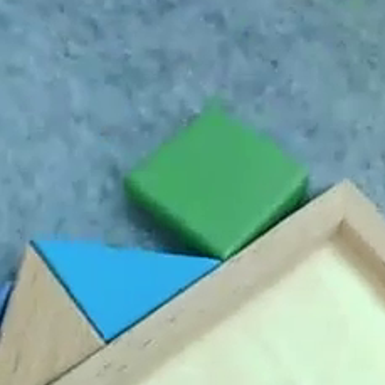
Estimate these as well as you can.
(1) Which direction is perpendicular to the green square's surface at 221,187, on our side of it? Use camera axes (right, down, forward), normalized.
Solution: (-0.05, -0.51, -0.86)
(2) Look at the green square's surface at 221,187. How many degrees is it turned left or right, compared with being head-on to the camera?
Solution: 1 degree left
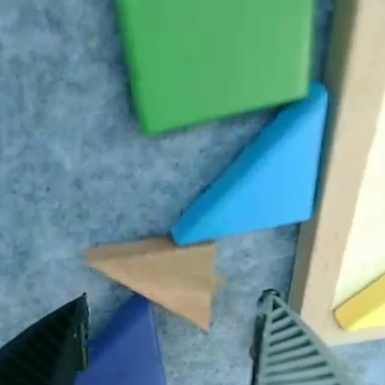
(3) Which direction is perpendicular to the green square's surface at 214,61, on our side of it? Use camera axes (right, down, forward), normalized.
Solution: (0.25, 0.53, -0.81)
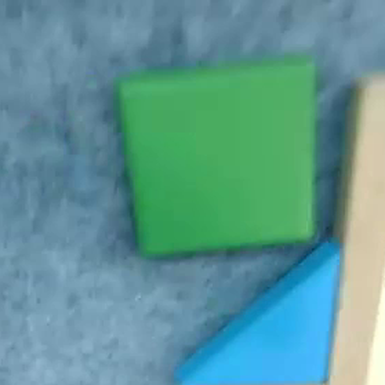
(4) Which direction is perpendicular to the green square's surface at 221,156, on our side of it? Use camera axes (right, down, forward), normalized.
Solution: (0.09, 0.33, -0.94)
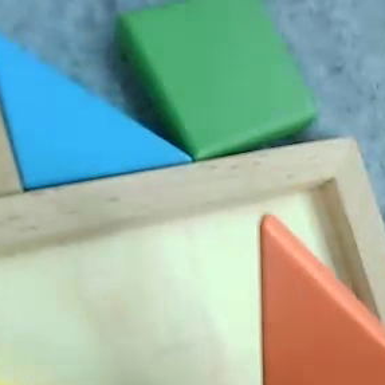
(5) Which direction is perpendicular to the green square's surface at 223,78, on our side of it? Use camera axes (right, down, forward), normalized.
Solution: (0.23, -0.31, -0.92)
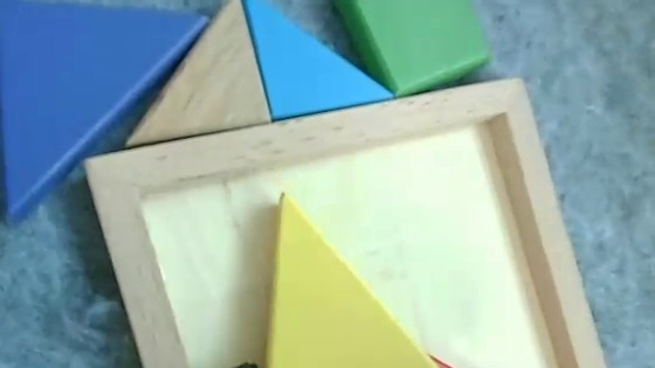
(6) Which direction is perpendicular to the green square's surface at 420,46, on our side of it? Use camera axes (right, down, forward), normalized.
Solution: (0.37, -0.24, -0.90)
